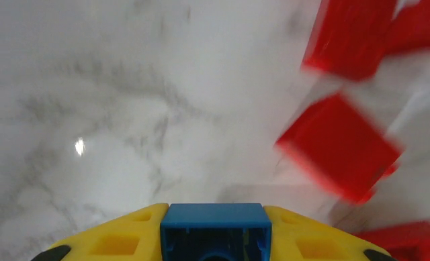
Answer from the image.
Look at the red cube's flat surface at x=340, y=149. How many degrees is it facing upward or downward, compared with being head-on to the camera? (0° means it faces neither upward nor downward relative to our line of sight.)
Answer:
1 degree up.
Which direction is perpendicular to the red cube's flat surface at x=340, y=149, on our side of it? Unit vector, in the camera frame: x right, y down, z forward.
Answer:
x=0.02, y=-0.08, z=-1.00
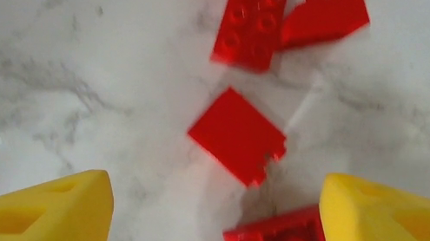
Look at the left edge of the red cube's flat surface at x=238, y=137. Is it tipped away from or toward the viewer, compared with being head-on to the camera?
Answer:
Toward.
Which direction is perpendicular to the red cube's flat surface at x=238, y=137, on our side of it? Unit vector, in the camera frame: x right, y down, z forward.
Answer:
x=0.13, y=-0.06, z=-0.99
